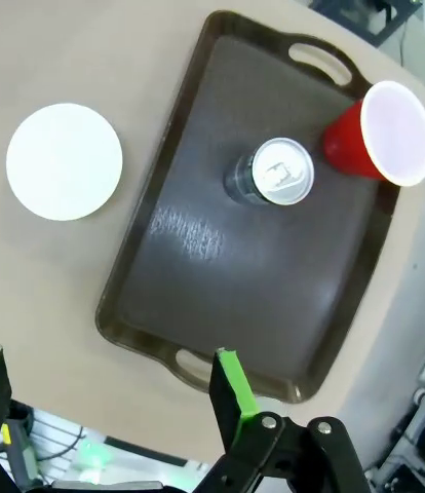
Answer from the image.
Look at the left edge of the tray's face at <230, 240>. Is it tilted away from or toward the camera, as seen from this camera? toward
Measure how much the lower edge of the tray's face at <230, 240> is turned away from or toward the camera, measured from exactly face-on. away by 6 degrees
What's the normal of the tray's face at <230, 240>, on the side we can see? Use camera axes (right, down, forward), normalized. (0.20, 0.11, -0.97)
